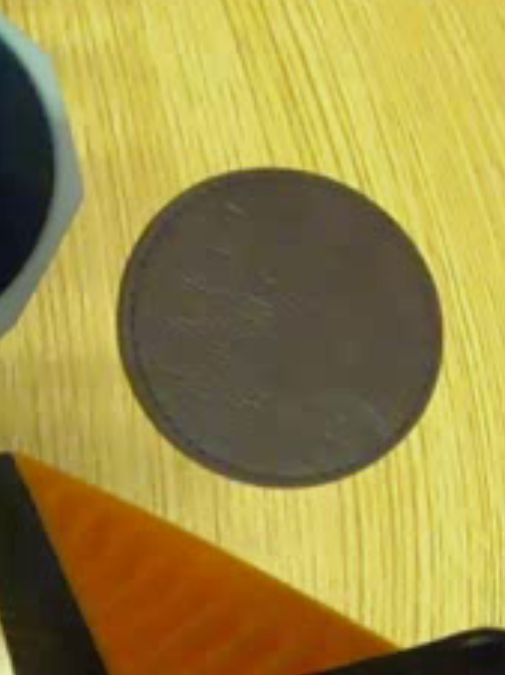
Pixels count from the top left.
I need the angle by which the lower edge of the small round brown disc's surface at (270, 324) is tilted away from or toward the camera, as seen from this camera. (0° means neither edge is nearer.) toward the camera by 14°
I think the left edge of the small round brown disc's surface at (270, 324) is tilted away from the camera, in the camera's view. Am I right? no
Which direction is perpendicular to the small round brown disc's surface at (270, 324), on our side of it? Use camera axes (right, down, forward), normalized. [0.39, -0.20, -0.90]
